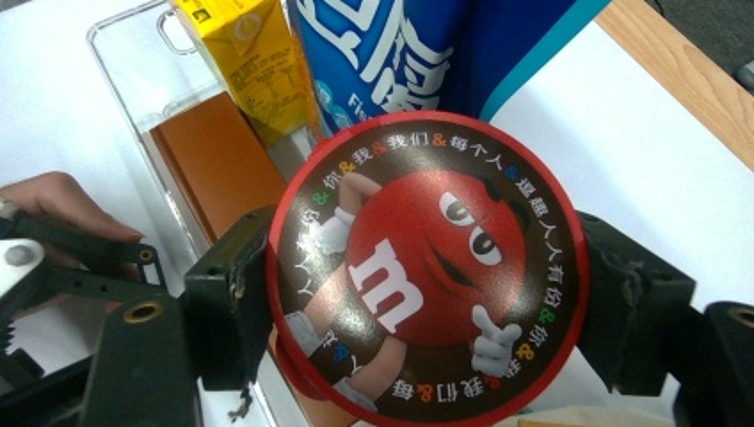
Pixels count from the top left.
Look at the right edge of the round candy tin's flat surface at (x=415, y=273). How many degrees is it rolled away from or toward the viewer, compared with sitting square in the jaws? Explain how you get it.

Normal (right, down, forward): (-0.01, -0.13, -0.99)
Line between the fingertips: (1.00, 0.01, 0.01)
Result: toward the viewer by 1 deg

